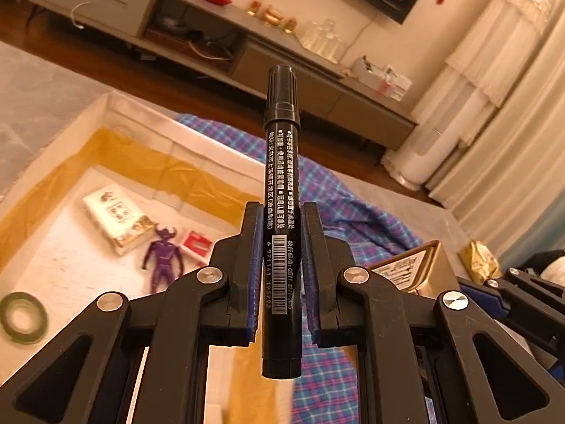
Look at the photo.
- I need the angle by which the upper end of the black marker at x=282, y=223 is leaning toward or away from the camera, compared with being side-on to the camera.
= Away from the camera by 20°
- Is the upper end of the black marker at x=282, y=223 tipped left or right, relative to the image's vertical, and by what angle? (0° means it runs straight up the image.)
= 0°
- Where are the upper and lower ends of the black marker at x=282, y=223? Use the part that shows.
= x=282, y=65 and x=281, y=379
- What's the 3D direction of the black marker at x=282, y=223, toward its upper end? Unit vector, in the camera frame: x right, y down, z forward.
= x=0.00, y=-0.95, z=0.31
